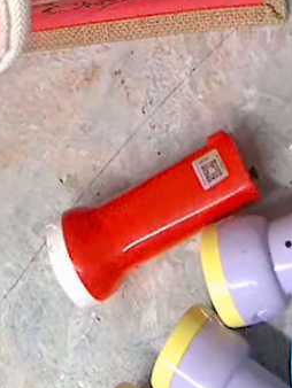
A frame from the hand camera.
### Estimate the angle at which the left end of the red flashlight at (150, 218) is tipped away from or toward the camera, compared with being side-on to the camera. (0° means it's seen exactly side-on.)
10 degrees away

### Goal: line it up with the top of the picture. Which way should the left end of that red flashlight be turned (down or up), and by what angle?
turn it 30 degrees up

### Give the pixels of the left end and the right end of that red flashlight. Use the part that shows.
(54, 273) and (246, 163)

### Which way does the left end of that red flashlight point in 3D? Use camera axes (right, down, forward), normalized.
x=-0.87, y=0.46, z=0.16

